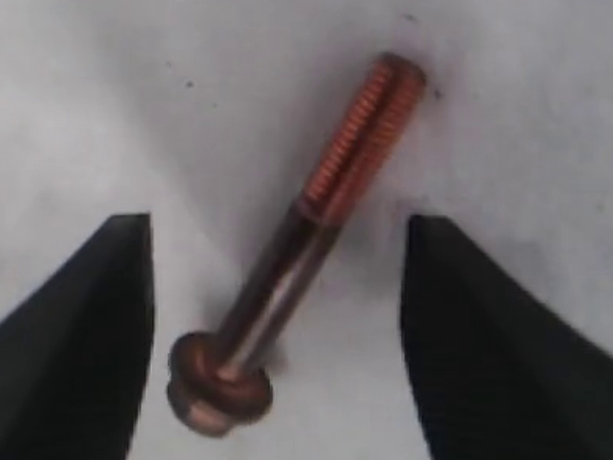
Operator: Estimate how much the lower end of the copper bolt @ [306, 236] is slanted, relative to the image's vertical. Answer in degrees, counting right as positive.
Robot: -31
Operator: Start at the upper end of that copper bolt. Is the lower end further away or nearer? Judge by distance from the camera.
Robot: further away
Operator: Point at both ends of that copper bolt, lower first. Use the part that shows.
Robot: [192, 428] and [410, 62]
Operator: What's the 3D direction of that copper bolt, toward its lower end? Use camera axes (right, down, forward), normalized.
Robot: [-0.48, 0.79, 0.38]
